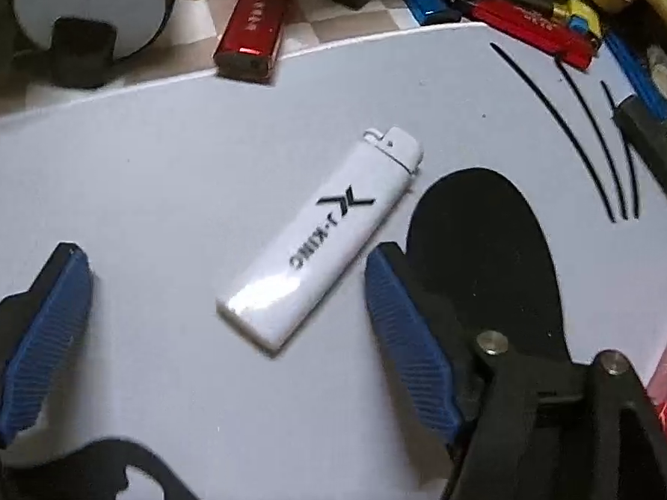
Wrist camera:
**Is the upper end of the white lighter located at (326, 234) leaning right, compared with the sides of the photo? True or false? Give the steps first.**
Ends: upper (405, 131); lower (241, 332)
Result: true

